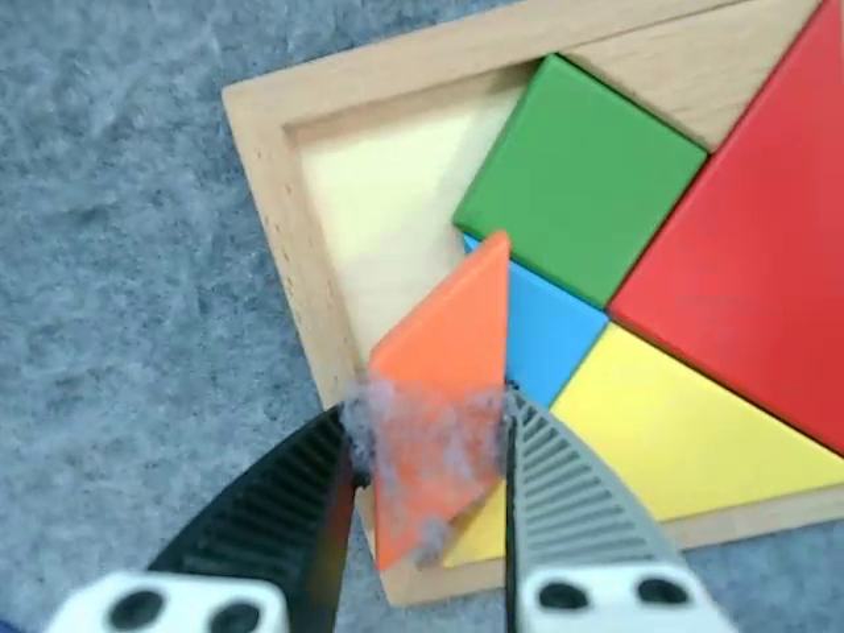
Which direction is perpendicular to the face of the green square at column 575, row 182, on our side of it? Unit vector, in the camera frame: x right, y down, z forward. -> (0.00, 0.28, -0.96)
